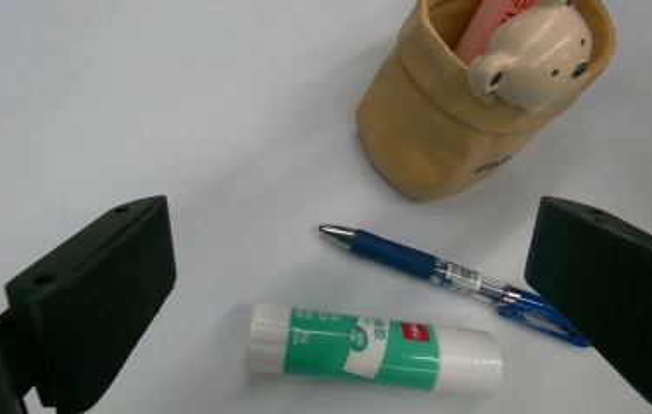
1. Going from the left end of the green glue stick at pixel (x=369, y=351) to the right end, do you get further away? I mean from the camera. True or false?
true
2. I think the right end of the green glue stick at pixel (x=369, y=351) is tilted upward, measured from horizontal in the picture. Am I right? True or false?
false
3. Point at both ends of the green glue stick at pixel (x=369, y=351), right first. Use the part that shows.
(x=501, y=370) and (x=249, y=333)
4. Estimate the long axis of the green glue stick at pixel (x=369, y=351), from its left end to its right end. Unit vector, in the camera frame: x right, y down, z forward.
x=0.98, y=0.17, z=0.07
